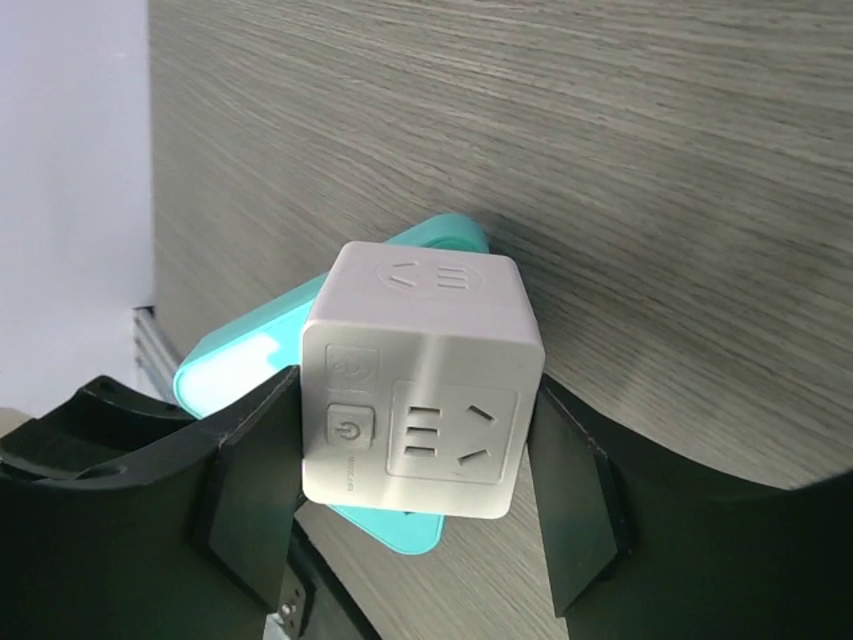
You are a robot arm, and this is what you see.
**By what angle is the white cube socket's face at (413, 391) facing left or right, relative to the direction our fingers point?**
4° left.

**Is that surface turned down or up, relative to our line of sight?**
Down.

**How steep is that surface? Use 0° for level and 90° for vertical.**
43°.

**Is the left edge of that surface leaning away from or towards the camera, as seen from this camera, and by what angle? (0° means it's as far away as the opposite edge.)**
5° away.

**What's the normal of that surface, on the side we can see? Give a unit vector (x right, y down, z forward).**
[-0.06, 0.35, -0.93]

